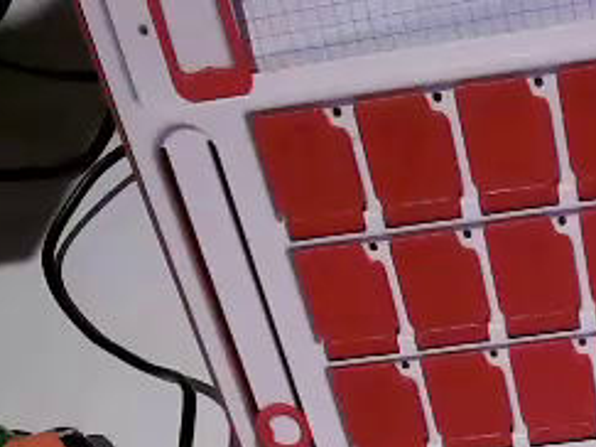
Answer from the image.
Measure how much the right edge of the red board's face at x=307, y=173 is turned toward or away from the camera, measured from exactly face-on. 17 deg toward.
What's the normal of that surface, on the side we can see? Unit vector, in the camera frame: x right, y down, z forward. x=-0.30, y=0.17, z=-0.94
